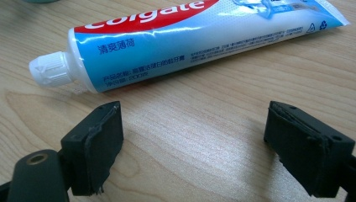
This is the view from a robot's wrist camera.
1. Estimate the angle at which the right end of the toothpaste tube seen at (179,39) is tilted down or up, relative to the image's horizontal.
up by 12 degrees
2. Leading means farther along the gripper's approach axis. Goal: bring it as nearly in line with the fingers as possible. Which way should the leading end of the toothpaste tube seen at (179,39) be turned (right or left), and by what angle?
turn it left by 71 degrees
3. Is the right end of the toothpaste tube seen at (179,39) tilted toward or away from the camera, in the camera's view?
away from the camera
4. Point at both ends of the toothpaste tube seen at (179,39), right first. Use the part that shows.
(350,4) and (30,70)
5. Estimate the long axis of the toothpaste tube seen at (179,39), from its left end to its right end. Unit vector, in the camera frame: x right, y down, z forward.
(0.93, -0.27, 0.25)
